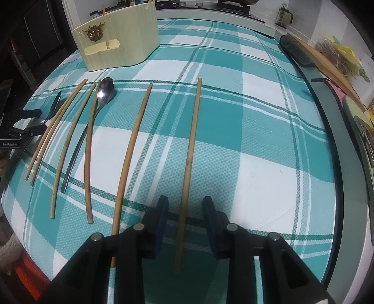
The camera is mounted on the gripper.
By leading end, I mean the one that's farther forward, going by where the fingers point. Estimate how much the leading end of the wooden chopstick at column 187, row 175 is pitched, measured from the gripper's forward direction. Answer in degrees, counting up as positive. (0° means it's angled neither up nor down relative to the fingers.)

53

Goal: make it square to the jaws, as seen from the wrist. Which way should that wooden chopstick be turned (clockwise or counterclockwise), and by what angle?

Turn it counterclockwise by 9 degrees

